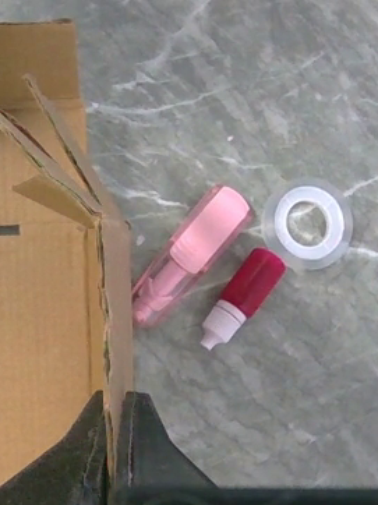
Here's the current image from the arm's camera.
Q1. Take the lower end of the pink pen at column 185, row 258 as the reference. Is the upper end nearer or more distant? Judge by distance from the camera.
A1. More distant

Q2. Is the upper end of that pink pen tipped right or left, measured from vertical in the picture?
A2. Right

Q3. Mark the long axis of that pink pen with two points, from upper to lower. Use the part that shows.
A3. column 238, row 193 and column 133, row 321

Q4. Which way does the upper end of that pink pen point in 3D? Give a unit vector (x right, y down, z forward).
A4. x=0.63, y=-0.75, z=0.20

